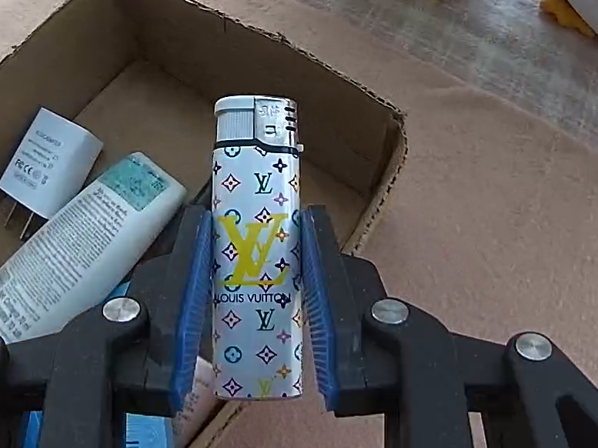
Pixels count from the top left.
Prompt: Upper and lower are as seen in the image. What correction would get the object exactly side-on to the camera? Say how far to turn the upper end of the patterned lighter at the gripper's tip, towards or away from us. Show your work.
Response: Ends: upper 253,96; lower 258,400
Axis, lower to upper (right, down, forward): x=-0.04, y=-0.99, z=0.11
Result: turn it towards us by 4 degrees

